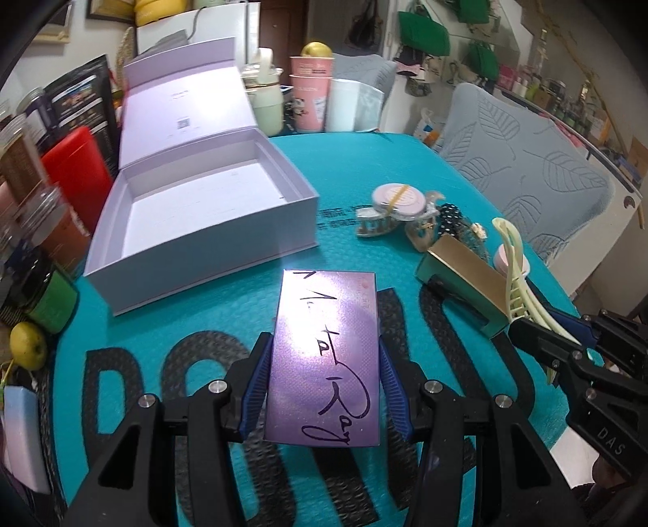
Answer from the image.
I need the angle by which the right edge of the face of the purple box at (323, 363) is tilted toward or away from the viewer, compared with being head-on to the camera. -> away from the viewer by 1 degree
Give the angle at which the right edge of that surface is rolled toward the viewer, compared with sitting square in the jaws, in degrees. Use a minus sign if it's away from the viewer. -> 0
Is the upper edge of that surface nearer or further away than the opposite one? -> further away
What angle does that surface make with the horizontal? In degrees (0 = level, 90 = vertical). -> 6 degrees
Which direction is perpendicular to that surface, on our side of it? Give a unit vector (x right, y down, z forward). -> (0.02, -0.58, -0.81)
